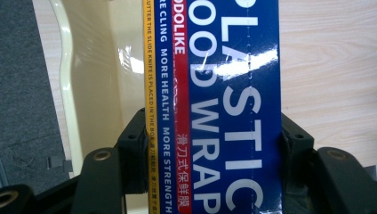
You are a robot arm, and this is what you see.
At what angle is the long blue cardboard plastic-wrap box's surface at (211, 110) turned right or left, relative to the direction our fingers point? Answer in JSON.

{"direction": "right", "degrees": 3}

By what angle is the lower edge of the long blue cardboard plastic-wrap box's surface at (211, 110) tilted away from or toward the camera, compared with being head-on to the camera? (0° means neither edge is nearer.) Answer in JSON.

{"direction": "away", "degrees": 2}

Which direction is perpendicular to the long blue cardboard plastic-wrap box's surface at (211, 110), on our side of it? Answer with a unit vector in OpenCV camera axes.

x=0.05, y=0.01, z=-1.00

